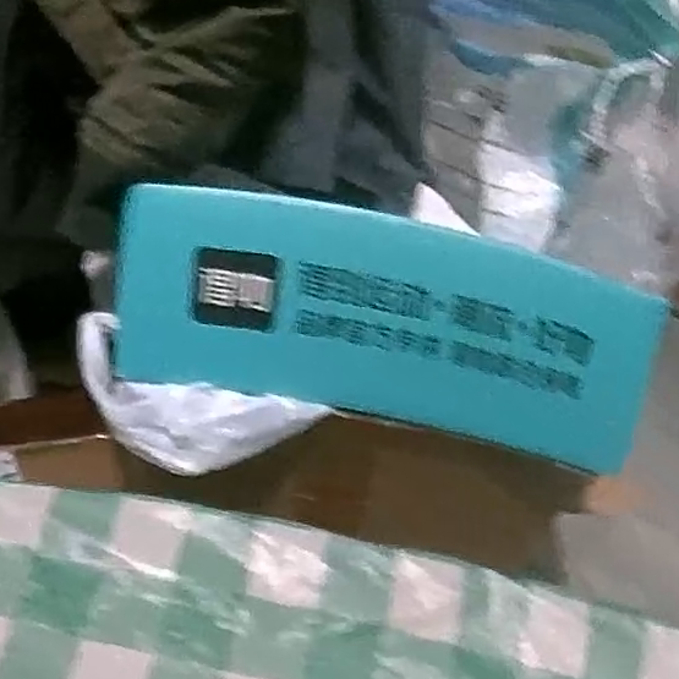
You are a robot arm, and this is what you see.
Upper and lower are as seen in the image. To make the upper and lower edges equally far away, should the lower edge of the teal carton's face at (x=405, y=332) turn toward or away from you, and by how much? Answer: Turn it toward me by 12 degrees
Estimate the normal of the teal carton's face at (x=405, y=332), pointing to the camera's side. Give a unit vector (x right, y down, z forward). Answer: [0.02, 0.22, -0.98]
